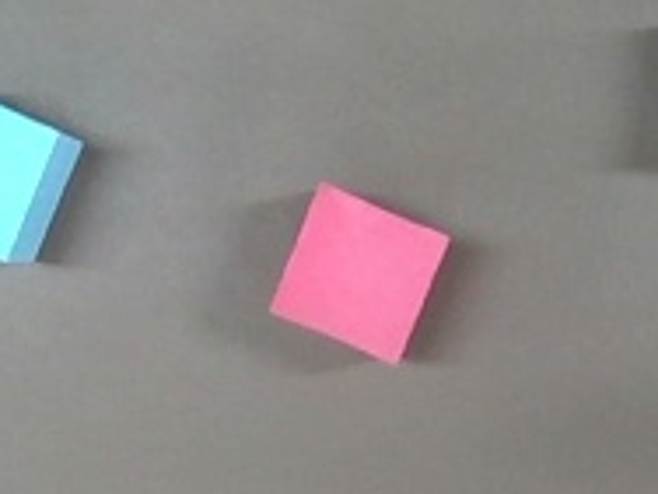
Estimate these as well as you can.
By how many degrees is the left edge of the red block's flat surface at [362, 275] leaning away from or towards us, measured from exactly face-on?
towards by 2°
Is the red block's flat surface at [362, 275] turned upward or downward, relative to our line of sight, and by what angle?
0°
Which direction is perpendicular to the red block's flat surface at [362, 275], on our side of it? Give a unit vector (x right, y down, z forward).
x=0.01, y=-0.03, z=-1.00
